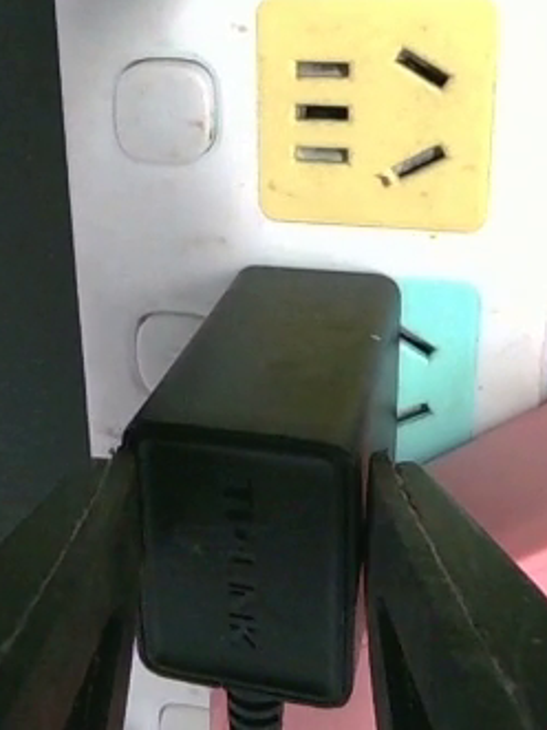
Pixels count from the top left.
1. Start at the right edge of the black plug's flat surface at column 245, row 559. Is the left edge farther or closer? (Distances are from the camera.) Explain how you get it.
Normal (right, down, forward): [-0.18, 0.47, -0.86]
Result: farther
